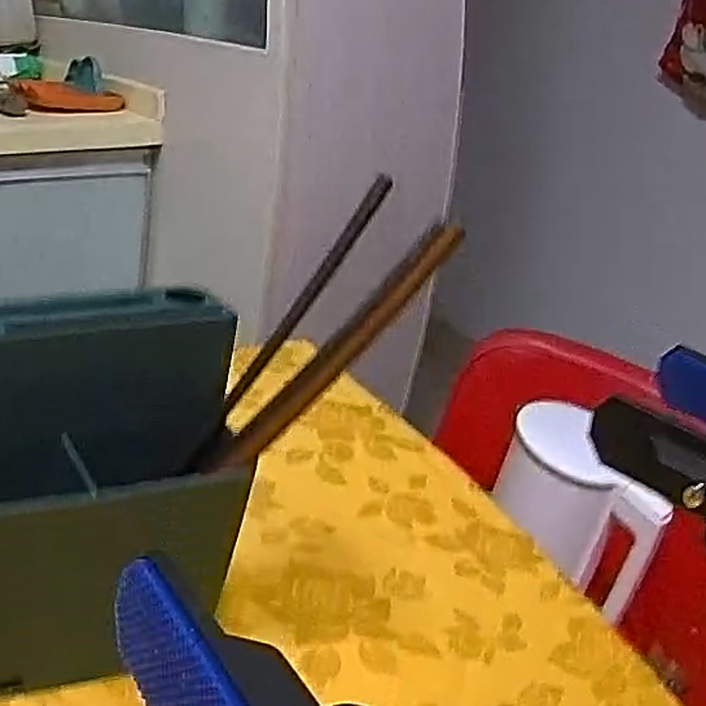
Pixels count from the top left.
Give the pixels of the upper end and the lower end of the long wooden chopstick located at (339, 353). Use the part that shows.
(456, 222) and (213, 476)
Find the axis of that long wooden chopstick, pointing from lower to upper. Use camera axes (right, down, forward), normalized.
[0.72, -0.69, -0.09]
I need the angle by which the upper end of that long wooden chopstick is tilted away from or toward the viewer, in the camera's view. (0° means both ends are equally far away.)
6° toward
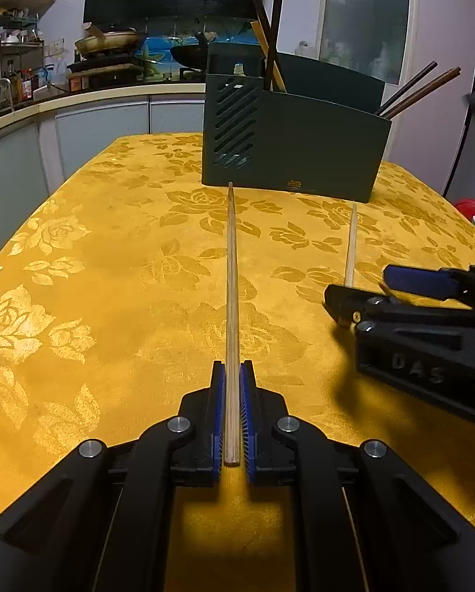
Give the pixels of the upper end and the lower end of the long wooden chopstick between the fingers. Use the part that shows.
(231, 182) and (233, 467)
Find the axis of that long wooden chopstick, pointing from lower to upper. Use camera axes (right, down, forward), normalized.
[-0.02, -0.67, 0.74]
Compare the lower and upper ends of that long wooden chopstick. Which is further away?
Upper
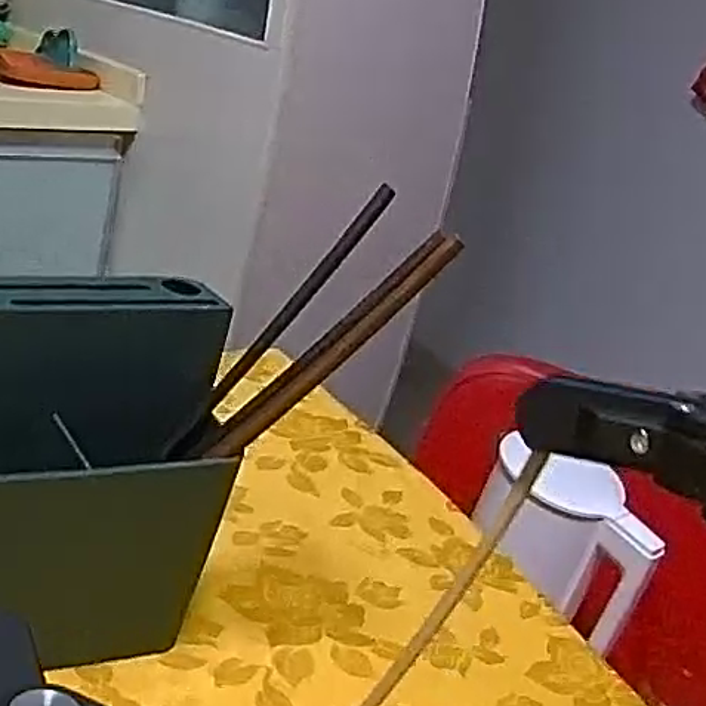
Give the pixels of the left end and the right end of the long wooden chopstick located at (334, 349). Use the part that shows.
(208, 459) and (455, 235)
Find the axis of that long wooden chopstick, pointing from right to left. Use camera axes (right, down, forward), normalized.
[-0.76, 0.65, 0.02]
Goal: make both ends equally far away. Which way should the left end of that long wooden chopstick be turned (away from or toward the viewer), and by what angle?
Turn it 2° toward the viewer
